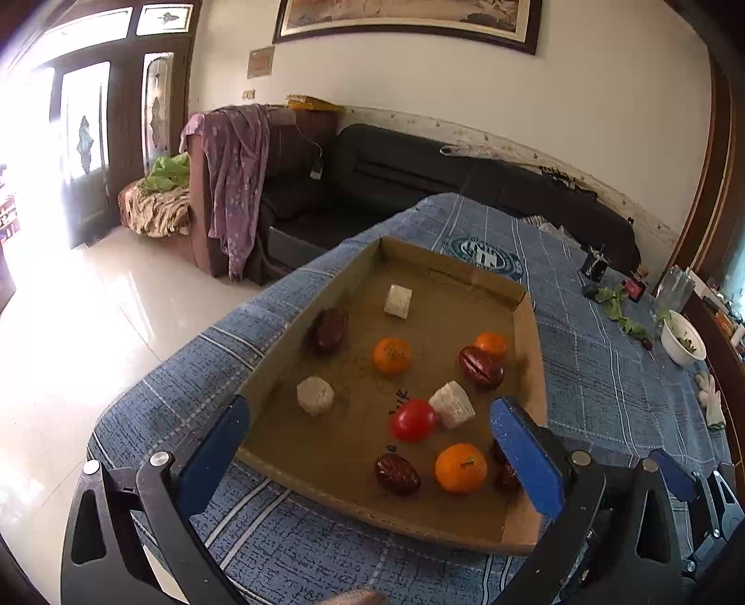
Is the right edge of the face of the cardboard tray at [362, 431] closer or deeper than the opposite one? Deeper.
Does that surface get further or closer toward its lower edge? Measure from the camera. Closer.
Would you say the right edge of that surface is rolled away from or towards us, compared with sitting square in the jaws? Away.
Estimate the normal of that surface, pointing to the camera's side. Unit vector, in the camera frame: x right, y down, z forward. [0.17, -0.77, -0.61]
